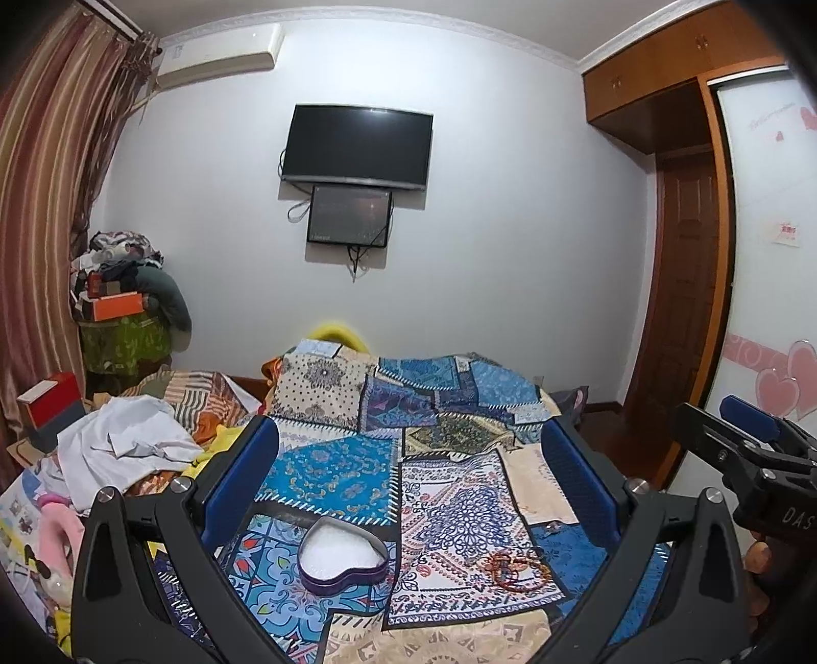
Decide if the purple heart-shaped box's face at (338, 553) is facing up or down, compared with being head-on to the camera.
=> Up
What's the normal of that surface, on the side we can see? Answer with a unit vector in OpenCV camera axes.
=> x=0.06, y=-0.99, z=-0.11
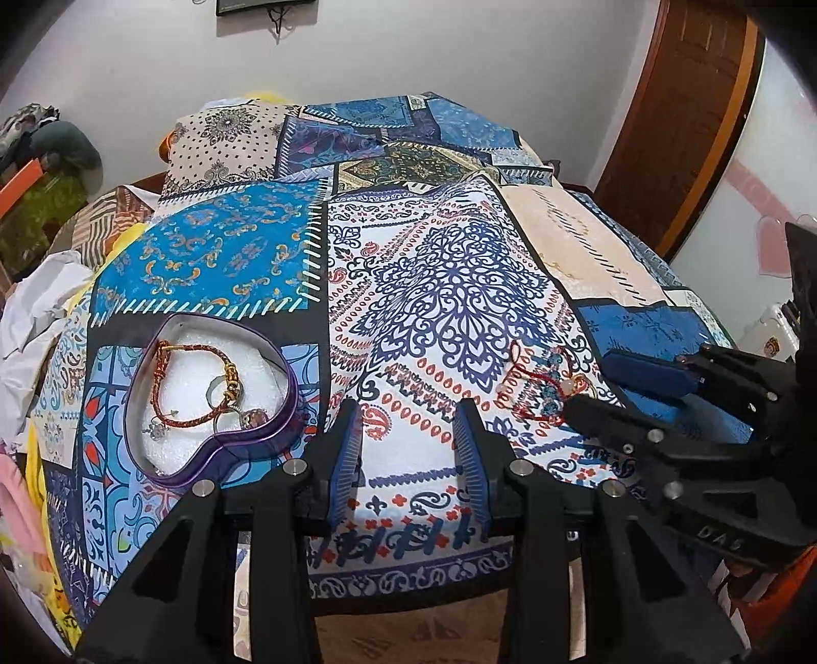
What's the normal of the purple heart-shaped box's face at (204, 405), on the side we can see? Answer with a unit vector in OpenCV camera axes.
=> x=0.05, y=-0.70, z=-0.71
